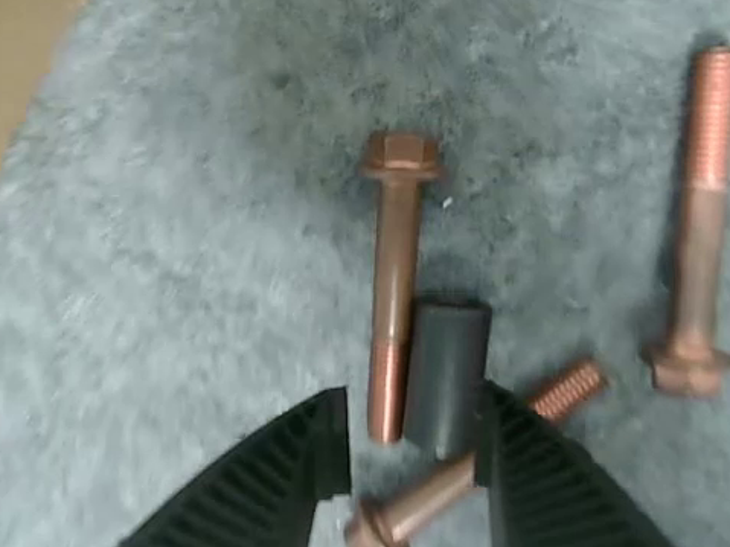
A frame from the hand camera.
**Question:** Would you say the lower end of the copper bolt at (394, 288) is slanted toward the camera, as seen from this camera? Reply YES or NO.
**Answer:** NO

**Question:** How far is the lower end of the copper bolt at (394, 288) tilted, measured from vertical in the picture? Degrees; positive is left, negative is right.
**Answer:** 4

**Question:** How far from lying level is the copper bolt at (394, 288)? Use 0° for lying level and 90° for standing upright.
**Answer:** 4 degrees.

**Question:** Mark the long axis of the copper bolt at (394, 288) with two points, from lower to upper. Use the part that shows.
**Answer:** (384, 442) and (403, 134)

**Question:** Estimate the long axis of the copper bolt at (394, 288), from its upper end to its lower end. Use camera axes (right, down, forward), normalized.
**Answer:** (-0.05, 0.97, 0.24)

